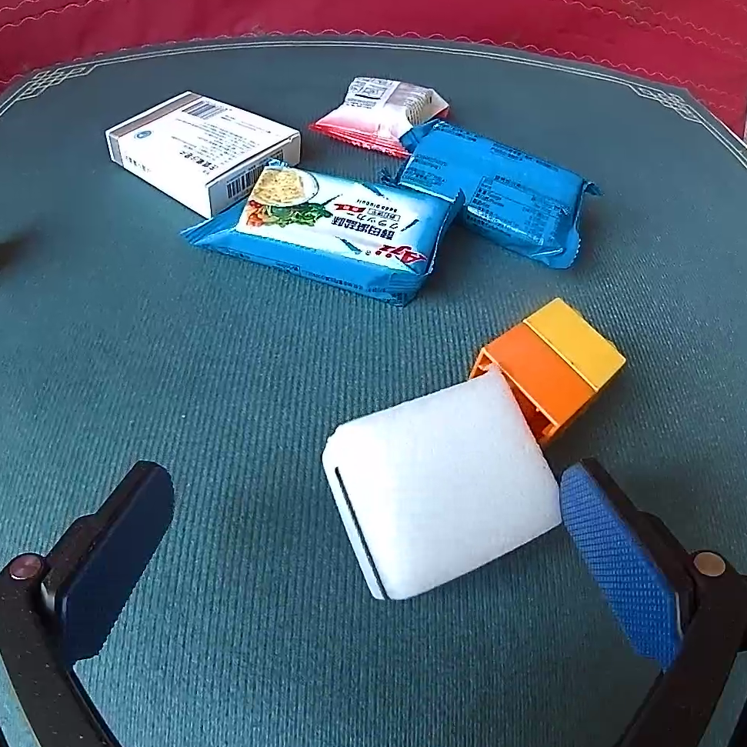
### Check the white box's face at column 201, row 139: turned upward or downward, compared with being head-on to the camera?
up

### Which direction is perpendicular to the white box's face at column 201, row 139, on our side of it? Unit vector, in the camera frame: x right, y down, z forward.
[0.07, -0.54, -0.84]

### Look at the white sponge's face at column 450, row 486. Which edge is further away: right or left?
right

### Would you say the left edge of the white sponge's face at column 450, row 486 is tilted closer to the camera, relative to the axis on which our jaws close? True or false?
true

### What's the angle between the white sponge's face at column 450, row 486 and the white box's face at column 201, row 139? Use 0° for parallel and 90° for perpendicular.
16°

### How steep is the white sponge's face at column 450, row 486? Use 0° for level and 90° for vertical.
16°

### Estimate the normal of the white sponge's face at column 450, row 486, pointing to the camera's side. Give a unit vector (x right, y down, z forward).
[0.18, -0.31, -0.93]

